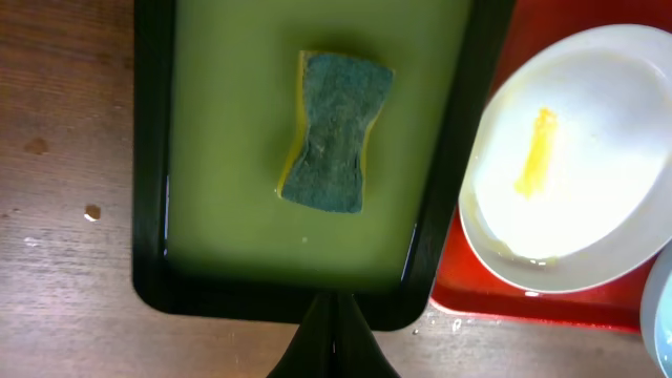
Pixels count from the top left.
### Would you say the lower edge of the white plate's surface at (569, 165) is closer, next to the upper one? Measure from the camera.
no

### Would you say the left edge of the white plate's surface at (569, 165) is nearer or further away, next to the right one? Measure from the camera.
nearer

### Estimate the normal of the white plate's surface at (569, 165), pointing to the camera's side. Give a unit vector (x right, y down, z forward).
x=0.09, y=0.30, z=-0.95

